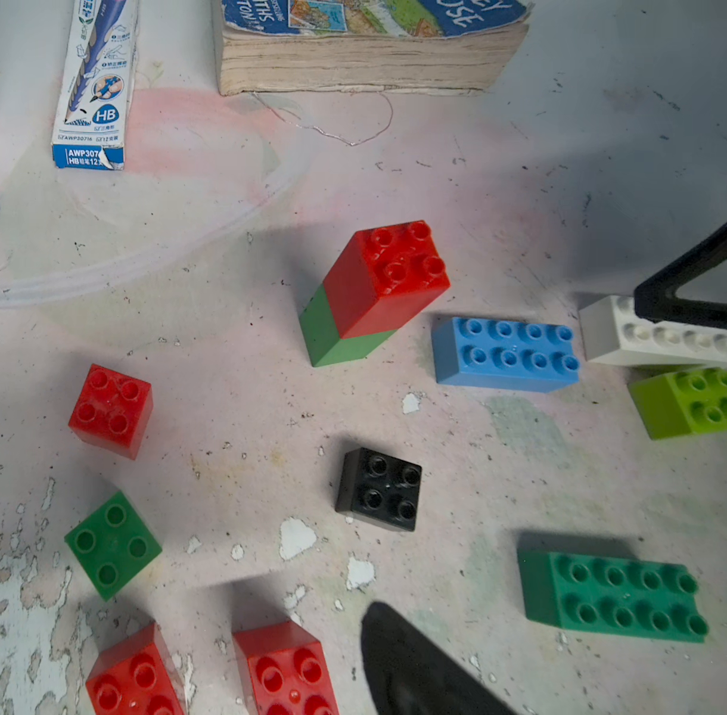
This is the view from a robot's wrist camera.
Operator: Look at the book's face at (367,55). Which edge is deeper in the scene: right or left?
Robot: Right
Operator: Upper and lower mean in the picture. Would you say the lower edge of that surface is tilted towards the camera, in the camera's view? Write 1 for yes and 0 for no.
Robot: 0
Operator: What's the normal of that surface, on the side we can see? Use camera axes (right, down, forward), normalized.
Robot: [0.17, 0.92, -0.36]
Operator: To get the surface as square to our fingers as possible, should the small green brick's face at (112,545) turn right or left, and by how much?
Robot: Turn it right by 2°
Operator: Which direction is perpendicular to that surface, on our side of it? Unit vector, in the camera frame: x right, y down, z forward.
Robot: [0.39, -0.33, -0.86]
